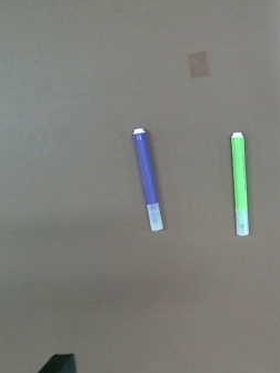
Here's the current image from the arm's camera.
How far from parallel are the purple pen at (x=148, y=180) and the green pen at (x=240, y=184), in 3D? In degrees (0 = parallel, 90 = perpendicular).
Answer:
5°.
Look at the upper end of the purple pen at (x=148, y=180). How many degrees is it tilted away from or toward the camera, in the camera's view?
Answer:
Toward by 6°.
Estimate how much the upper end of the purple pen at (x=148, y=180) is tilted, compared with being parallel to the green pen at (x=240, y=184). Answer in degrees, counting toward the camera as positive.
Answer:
0
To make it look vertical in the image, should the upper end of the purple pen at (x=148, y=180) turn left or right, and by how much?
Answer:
Turn it right by 10°.
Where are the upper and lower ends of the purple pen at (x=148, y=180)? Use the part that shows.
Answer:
(x=139, y=128) and (x=157, y=230)
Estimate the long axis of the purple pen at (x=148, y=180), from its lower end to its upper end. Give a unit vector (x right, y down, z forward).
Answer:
(-0.18, -0.98, -0.12)
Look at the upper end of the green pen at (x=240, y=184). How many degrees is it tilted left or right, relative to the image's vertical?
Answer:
Left by 3°.
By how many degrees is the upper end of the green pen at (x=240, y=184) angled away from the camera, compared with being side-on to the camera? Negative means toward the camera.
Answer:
-8
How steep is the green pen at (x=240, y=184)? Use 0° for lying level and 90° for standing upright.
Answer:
2°.
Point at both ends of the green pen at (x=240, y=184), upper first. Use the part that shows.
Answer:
(x=237, y=132) and (x=243, y=236)
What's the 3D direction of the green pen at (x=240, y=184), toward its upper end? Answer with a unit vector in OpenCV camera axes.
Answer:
(-0.09, -0.99, -0.12)
